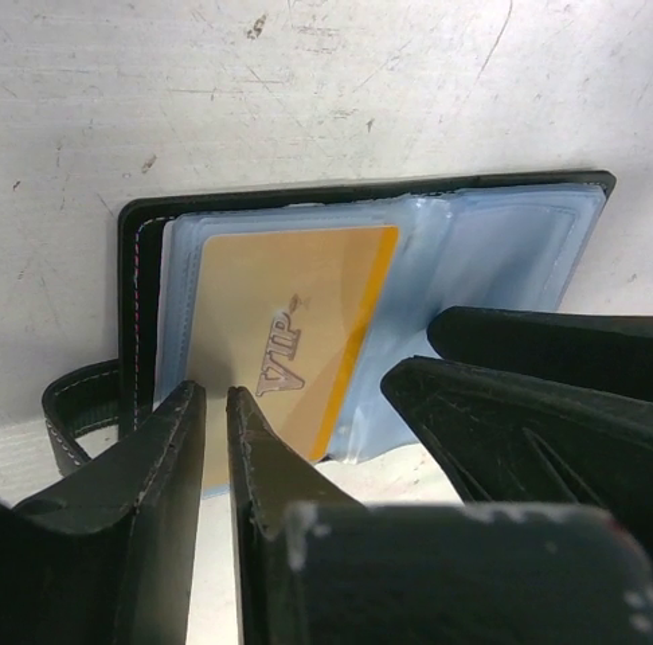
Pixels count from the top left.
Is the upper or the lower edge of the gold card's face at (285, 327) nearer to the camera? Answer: the upper edge
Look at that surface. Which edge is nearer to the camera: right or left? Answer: the left edge
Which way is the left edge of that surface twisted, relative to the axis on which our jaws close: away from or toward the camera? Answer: toward the camera
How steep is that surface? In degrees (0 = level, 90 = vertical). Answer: 1 degree
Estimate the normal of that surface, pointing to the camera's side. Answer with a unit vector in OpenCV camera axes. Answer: x=0.52, y=0.54, z=-0.66
